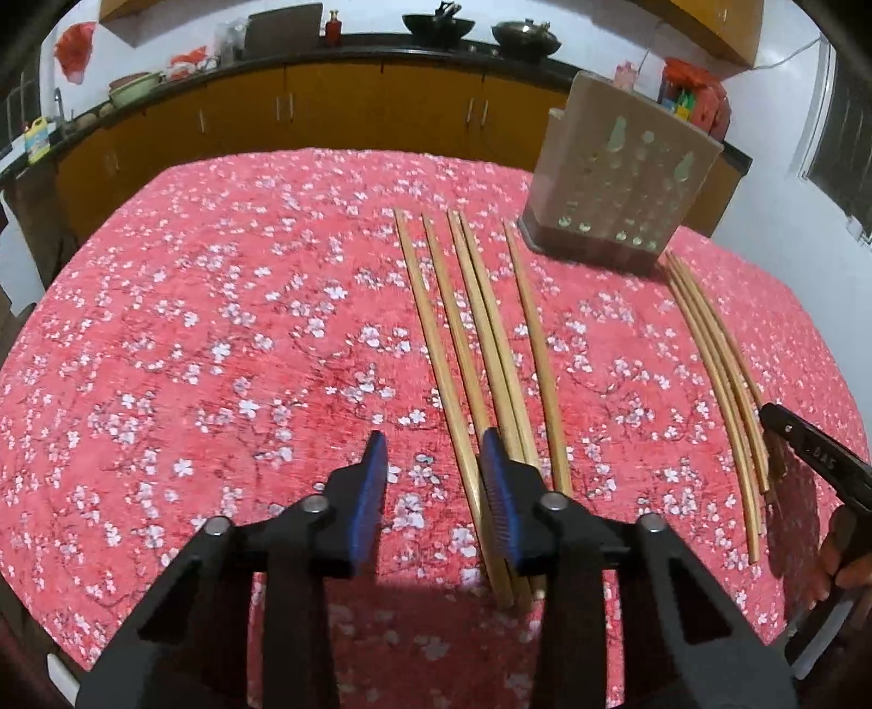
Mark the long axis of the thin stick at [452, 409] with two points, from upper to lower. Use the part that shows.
[397, 208] and [505, 608]
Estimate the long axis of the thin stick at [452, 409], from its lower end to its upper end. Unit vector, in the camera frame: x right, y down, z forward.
[-0.21, -0.79, 0.58]
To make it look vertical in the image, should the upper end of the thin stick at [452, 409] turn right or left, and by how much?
Turn it 15 deg right.
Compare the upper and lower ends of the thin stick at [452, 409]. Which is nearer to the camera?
Lower.
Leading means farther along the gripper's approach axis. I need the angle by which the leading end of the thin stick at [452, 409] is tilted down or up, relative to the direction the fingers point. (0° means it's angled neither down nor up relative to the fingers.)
38 deg up.
